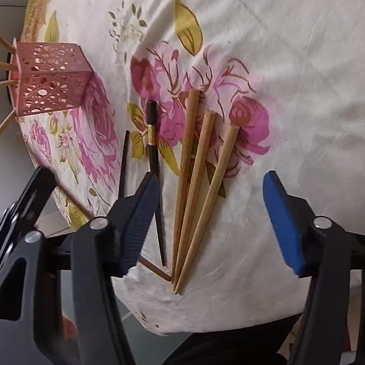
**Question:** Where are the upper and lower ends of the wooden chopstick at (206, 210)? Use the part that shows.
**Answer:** (234, 125) and (176, 293)

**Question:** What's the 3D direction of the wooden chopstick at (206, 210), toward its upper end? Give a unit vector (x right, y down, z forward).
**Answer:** x=0.20, y=-0.80, z=-0.57

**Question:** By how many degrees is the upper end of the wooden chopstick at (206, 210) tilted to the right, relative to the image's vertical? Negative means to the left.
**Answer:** 19

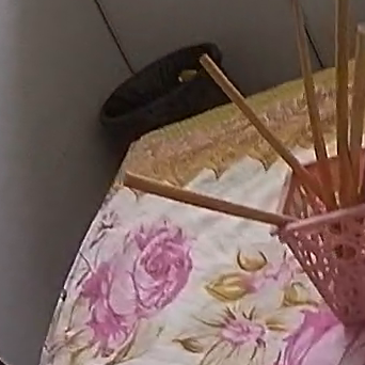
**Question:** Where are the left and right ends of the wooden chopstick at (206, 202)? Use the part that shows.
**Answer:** (122, 178) and (291, 223)

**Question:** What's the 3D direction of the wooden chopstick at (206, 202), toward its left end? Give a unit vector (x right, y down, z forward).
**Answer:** x=-0.87, y=-0.22, z=-0.45

